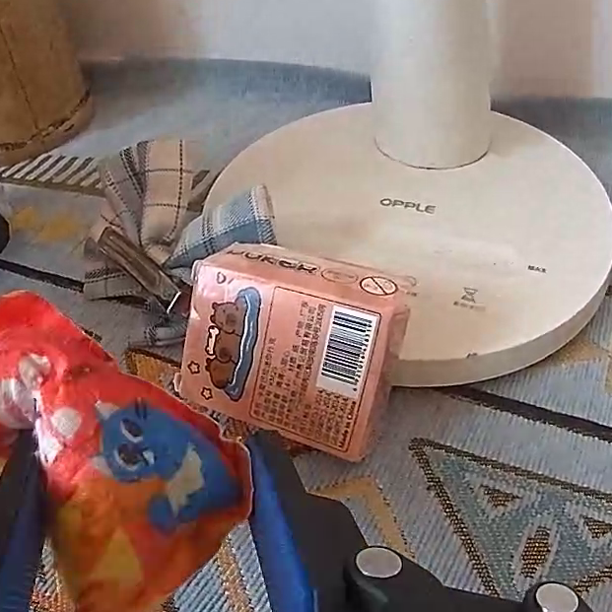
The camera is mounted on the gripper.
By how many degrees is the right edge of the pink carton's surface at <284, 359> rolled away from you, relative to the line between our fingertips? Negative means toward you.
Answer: -38
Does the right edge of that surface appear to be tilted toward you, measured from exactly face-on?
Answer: yes
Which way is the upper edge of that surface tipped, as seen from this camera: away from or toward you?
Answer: toward
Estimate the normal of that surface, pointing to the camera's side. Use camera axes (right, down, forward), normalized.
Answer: [-0.38, 0.09, -0.92]
